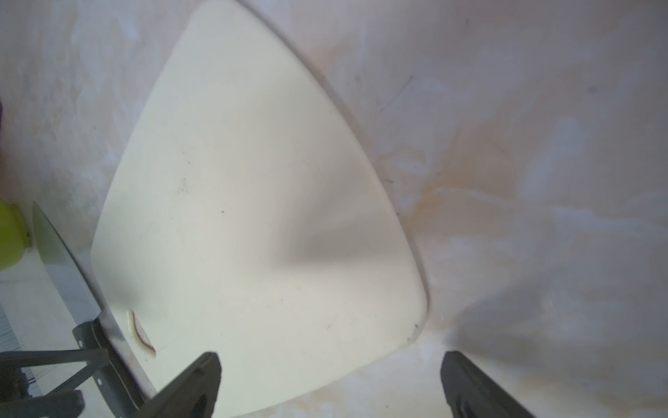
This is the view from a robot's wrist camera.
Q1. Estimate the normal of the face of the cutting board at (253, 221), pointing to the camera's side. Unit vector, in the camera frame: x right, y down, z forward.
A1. [-0.40, 0.22, -0.89]

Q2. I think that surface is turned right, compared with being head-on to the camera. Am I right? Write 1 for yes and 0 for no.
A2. 0

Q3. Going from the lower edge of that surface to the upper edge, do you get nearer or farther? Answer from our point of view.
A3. Nearer.

